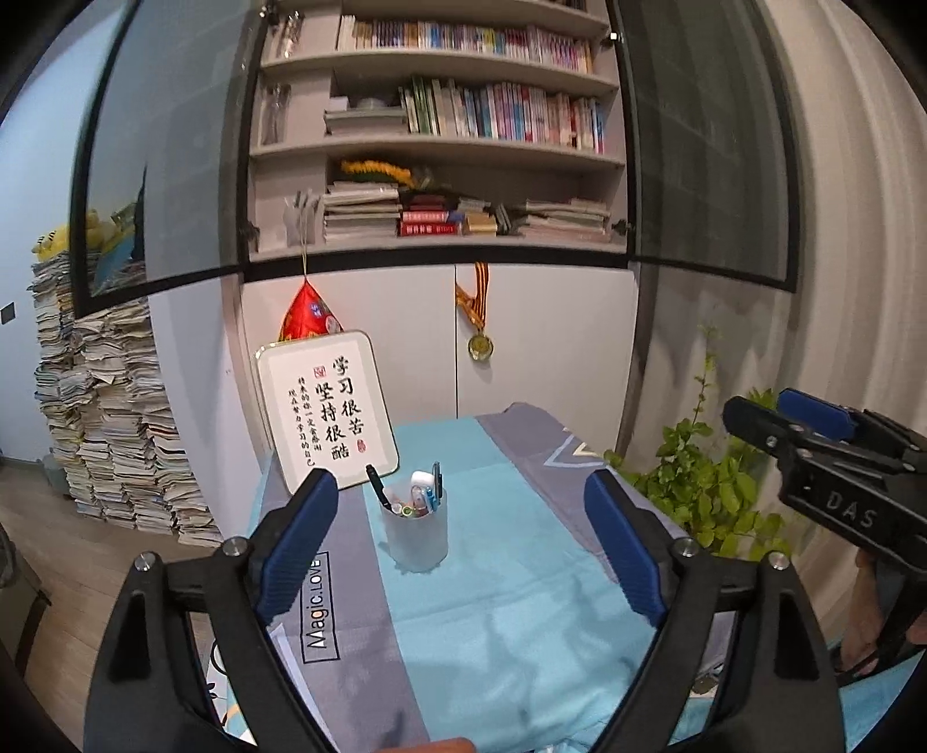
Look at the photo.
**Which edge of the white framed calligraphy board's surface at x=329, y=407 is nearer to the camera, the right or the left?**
Left

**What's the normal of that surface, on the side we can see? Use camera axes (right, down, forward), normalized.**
x=0.50, y=-0.14, z=-0.86

